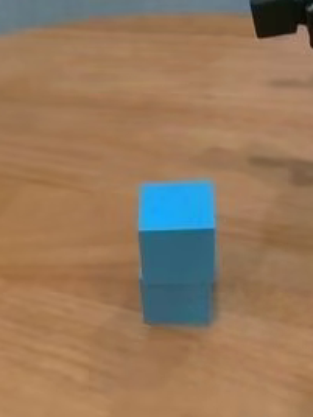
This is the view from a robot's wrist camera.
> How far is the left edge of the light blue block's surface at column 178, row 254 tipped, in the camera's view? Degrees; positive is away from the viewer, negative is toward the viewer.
2
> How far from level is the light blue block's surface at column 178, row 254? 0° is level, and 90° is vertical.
88 degrees
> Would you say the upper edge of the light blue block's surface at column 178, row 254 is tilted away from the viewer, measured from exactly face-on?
no
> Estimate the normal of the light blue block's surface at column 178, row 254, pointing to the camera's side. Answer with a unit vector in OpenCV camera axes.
(-0.05, 0.67, -0.74)
